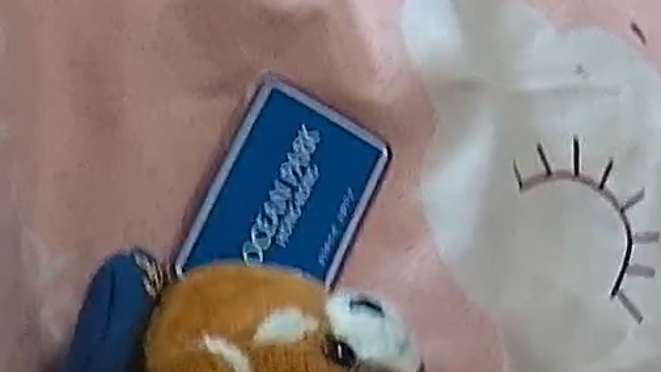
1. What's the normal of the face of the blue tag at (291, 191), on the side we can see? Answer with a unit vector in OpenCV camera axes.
(0.49, -0.25, -0.84)
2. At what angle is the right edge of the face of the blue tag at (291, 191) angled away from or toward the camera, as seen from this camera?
Away from the camera by 28°.
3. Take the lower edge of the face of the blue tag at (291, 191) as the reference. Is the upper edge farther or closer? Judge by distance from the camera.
Farther.
